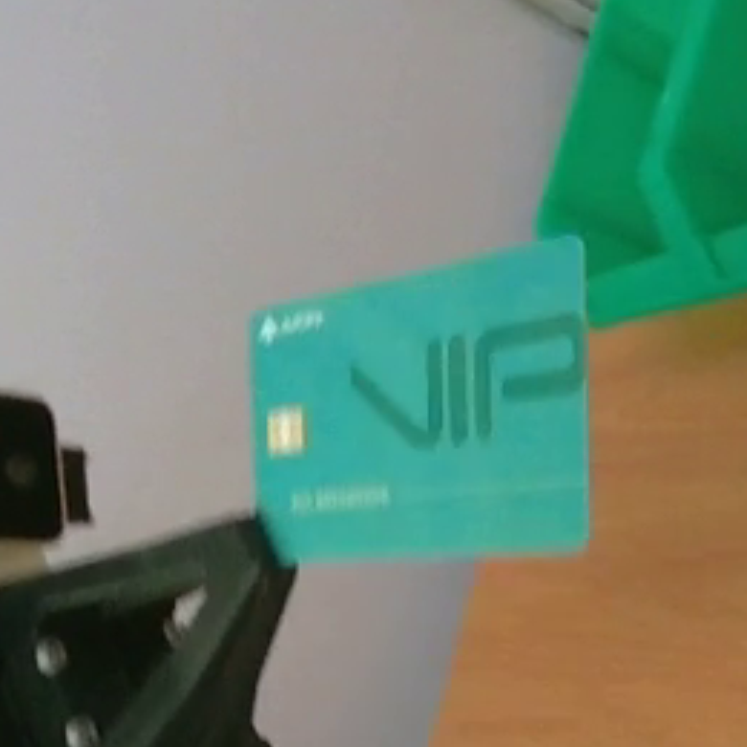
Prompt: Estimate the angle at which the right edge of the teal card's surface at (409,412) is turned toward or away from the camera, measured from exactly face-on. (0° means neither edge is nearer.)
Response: 35° toward the camera.

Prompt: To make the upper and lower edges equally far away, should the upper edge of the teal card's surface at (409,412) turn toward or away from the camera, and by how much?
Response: Turn it 7° toward the camera.

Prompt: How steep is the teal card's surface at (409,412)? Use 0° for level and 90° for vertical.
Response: 37°.

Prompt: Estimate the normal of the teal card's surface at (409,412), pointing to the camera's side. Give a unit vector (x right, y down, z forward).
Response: (-0.60, -0.12, -0.79)

